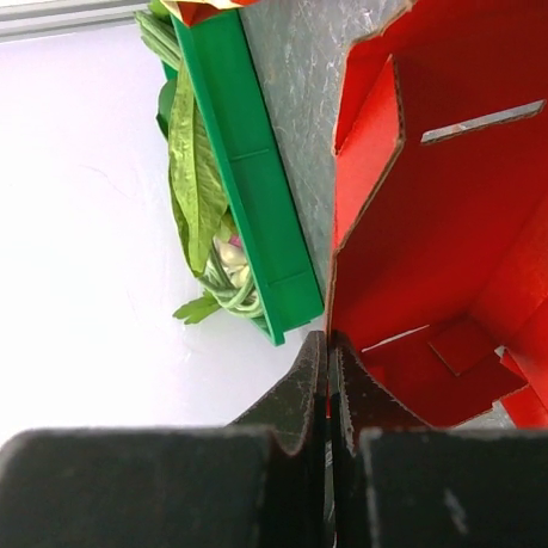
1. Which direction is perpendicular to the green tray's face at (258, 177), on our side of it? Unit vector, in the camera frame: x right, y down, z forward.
(0.37, -0.01, -0.93)
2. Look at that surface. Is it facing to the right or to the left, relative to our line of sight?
Right
